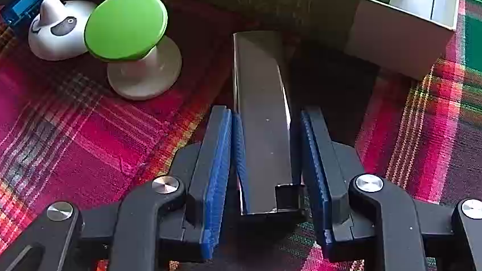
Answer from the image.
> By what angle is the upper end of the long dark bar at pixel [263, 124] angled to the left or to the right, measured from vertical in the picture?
left by 5 degrees
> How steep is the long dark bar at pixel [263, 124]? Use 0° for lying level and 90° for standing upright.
8 degrees
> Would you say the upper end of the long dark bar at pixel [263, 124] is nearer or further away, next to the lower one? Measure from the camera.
further away
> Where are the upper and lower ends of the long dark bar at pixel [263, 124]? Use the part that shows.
[255, 30] and [271, 217]
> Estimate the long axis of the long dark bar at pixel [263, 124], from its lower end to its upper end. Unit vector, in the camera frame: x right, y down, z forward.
x=-0.03, y=-0.87, z=0.49
